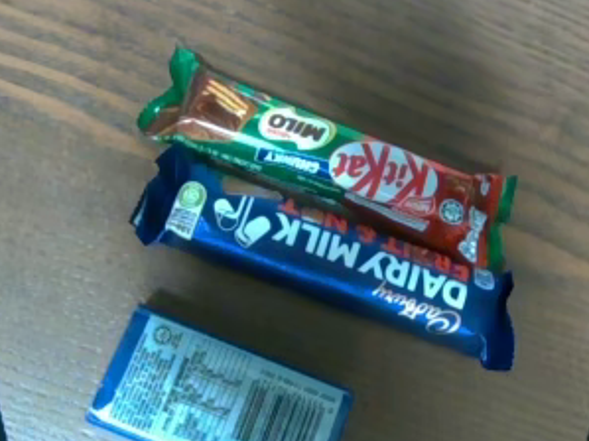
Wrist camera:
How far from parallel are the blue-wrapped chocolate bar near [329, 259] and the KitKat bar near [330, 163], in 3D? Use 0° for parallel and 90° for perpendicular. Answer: 1°
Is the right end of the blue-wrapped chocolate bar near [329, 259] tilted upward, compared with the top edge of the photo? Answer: no
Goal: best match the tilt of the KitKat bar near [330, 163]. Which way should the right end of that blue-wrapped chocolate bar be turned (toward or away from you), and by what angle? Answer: turn it 1° toward me
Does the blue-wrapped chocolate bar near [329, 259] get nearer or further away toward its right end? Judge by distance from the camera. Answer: further away
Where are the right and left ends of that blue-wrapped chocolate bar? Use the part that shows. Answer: [523, 333] and [144, 188]
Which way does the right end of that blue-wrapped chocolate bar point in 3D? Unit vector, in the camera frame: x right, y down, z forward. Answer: x=0.93, y=0.36, z=0.08
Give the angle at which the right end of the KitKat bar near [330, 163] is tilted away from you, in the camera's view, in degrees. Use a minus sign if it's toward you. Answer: 5
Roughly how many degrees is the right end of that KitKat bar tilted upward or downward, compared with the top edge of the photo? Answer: 22° downward
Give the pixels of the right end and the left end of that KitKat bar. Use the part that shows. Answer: [515, 239] and [149, 89]
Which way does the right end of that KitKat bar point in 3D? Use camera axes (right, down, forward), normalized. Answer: x=0.93, y=0.37, z=0.07
